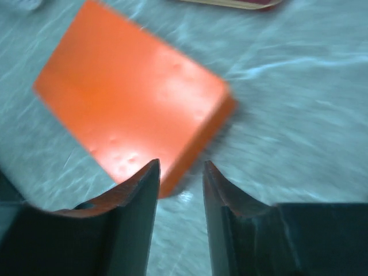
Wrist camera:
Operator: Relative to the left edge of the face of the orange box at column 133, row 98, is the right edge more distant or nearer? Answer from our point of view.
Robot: Nearer.
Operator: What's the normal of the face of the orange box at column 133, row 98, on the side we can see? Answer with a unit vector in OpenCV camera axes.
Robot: [-0.37, -0.13, -0.92]
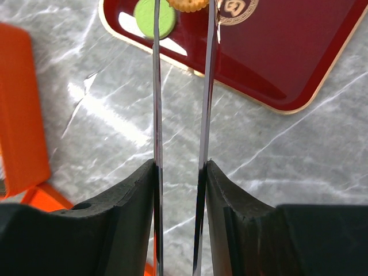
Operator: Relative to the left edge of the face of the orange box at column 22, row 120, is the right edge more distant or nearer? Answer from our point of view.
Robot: More distant.
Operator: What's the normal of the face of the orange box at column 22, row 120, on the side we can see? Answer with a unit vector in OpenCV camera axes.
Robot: [0.98, 0.00, -0.18]
